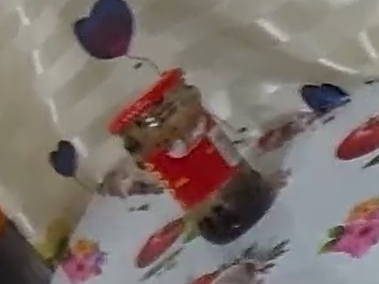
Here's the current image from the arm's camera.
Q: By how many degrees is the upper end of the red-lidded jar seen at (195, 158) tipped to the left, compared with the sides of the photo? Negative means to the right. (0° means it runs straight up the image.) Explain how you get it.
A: Ends: upper (142, 90); lower (250, 227)
Result: 38
